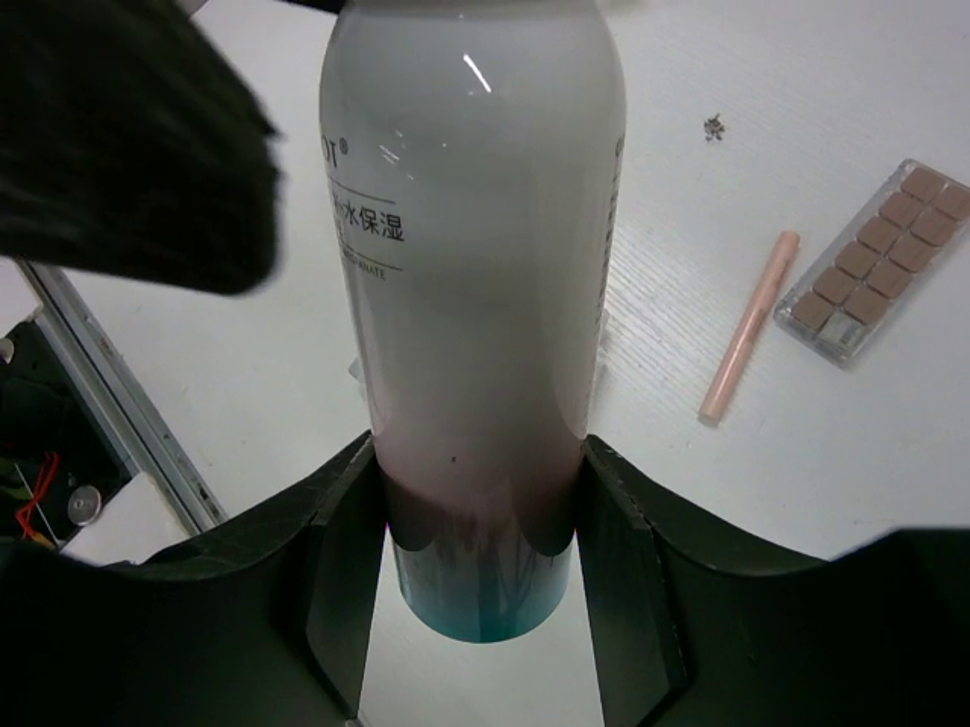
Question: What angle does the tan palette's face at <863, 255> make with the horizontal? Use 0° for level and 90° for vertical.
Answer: 1°

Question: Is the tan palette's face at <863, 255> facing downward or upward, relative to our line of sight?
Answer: up

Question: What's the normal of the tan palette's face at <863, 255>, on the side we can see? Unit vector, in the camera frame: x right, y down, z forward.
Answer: [-0.25, -0.28, -0.93]

